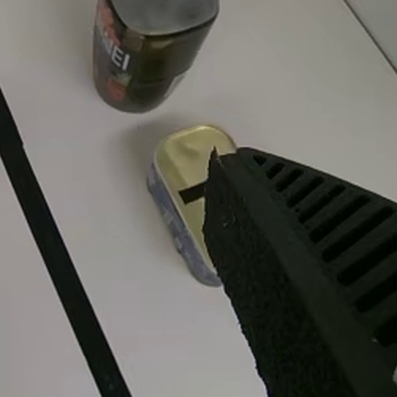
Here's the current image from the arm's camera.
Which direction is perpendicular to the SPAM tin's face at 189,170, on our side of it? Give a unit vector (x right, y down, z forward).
x=0.24, y=-0.26, z=-0.93
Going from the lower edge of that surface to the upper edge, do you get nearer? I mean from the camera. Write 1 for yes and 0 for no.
0
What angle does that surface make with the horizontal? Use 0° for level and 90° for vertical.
3°
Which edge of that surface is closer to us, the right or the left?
left
